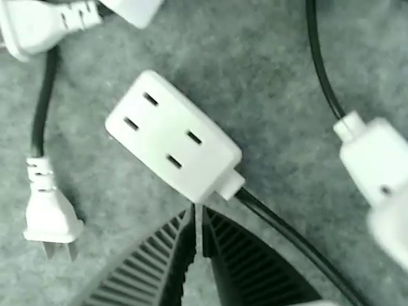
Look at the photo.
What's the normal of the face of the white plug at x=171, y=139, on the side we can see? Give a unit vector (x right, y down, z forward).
[-0.15, 0.18, -0.97]
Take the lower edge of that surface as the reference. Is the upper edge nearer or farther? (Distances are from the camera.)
Nearer.
